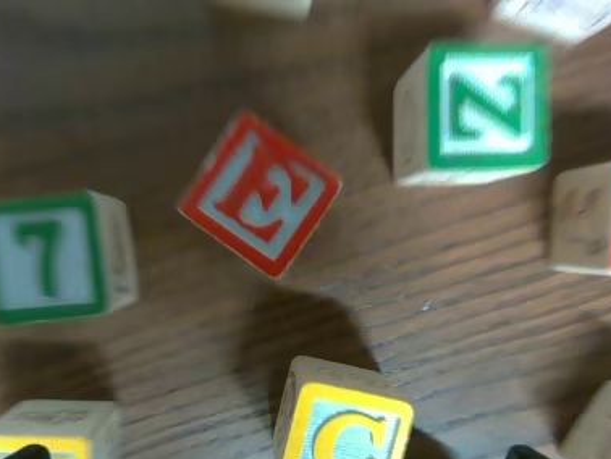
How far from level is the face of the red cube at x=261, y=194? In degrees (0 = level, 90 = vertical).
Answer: 0 deg
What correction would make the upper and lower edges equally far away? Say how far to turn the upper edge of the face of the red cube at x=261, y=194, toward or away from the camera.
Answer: Turn it toward the camera by 5 deg
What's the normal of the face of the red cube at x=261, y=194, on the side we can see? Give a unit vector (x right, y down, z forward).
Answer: [0.10, -0.03, -0.99]
